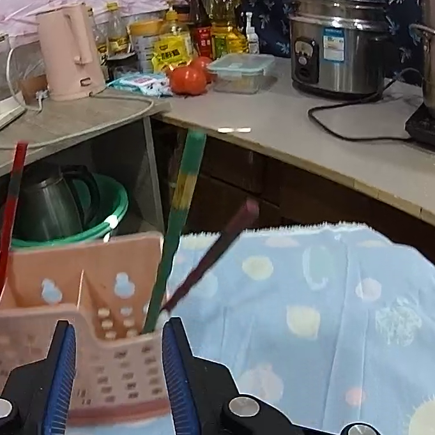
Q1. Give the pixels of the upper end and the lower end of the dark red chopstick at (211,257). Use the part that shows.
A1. (256,202) and (164,311)

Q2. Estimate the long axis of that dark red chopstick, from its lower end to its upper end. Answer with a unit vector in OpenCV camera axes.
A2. (0.47, -0.62, -0.62)

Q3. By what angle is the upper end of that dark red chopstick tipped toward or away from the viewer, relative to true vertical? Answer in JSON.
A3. {"direction": "toward", "degrees": 12}

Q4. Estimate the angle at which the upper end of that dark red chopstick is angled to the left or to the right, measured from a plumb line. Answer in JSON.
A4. {"direction": "right", "degrees": 30}

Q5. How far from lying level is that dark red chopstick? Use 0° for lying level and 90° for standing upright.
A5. 58°

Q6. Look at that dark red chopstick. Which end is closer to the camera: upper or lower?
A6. upper

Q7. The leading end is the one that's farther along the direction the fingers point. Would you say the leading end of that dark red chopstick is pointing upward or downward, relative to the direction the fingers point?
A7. down

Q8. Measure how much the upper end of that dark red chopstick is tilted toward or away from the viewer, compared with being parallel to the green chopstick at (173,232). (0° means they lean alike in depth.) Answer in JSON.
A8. {"direction": "toward", "degrees": 2}

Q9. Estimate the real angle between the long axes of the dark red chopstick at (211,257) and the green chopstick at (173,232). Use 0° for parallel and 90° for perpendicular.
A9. 15°

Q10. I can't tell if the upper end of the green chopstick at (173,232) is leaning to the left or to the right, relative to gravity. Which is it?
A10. right

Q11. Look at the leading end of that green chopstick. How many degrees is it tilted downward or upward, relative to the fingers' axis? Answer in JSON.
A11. {"direction": "down", "degrees": 63}

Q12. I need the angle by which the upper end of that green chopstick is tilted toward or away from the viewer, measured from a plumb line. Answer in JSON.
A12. {"direction": "toward", "degrees": 5}

